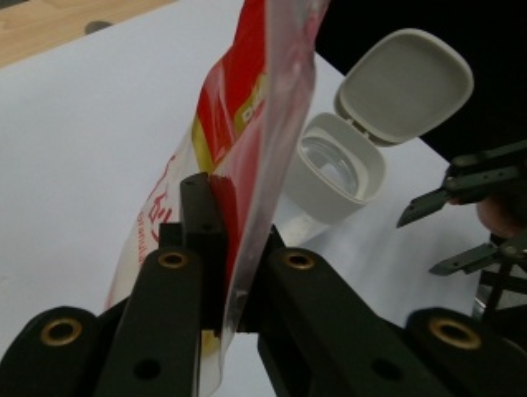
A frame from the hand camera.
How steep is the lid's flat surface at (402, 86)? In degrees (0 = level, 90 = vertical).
89 degrees
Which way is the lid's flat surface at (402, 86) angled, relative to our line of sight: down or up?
down
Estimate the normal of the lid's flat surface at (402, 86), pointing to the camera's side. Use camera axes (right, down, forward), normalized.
x=-0.42, y=0.57, z=-0.71
